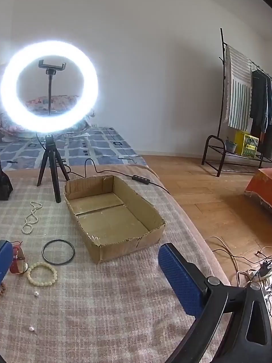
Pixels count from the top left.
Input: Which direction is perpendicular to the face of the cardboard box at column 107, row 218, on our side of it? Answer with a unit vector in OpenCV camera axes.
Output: (0.13, -0.89, -0.44)
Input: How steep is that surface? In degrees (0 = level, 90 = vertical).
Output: 1 degree.
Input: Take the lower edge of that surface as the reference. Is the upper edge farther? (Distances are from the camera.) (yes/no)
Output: Yes.
